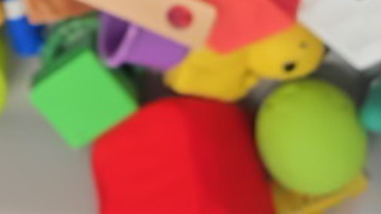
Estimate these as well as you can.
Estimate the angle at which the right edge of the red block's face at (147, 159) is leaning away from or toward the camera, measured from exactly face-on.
36 deg toward
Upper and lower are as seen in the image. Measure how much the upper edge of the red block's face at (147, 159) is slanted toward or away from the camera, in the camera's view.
1 deg away
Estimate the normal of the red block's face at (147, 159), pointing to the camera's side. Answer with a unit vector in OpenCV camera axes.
[-0.54, -0.06, -0.84]
